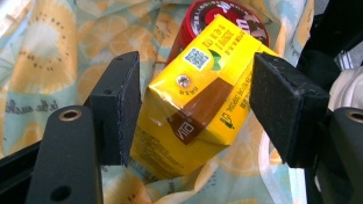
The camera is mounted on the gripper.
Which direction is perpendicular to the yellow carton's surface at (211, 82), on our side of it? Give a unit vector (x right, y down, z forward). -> (0.29, -0.39, -0.87)
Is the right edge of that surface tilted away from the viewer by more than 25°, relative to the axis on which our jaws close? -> no
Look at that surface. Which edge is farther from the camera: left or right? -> right
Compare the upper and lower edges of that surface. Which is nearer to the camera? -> lower
